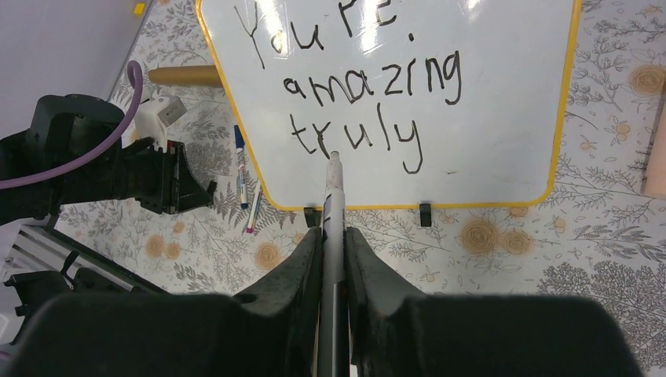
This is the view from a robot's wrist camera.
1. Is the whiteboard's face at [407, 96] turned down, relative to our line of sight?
yes
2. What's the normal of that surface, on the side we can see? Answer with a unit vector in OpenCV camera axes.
[-0.25, 0.56, -0.79]
